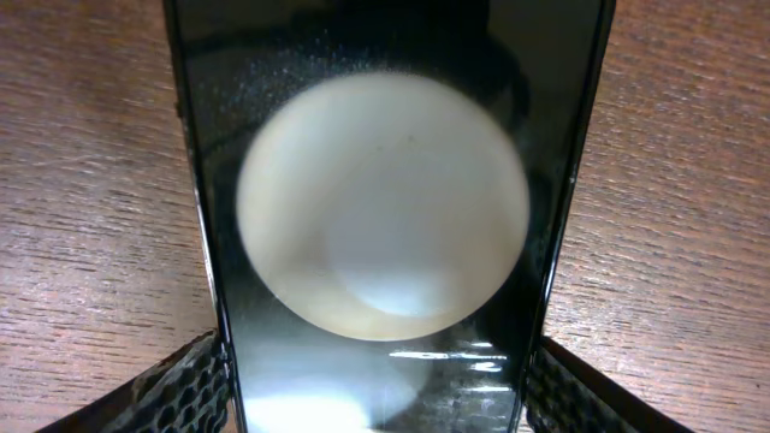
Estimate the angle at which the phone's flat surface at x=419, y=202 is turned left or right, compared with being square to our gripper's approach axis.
4 deg right
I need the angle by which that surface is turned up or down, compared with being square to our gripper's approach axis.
6 deg up
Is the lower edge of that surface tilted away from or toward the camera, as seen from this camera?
away
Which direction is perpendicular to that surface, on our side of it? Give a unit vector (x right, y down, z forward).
[0.07, 0.34, -0.94]
